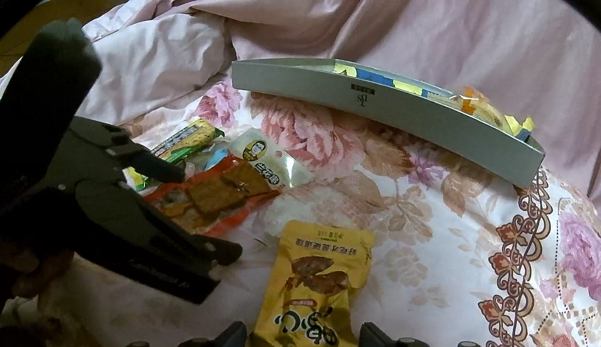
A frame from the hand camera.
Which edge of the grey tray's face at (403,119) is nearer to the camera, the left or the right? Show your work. Normal (right, down, forward): (-0.61, 0.45, -0.66)
Result: The right edge
